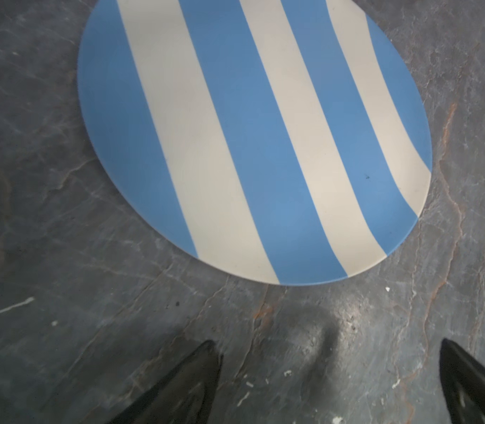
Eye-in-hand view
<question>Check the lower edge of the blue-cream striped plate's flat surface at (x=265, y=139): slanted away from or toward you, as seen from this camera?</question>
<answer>toward</answer>
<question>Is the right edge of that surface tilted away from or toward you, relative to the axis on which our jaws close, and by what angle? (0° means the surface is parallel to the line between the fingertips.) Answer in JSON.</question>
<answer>{"direction": "away", "degrees": 21}</answer>
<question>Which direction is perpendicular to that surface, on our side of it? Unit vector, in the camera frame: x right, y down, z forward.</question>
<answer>x=0.05, y=-0.27, z=-0.96</answer>
